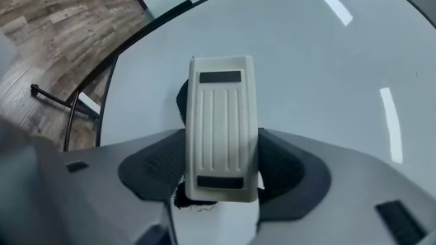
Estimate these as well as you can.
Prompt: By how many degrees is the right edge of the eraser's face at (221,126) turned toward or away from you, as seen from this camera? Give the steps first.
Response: Normal (right, down, forward): (-0.10, 0.02, -1.00)
Result: 4 deg toward

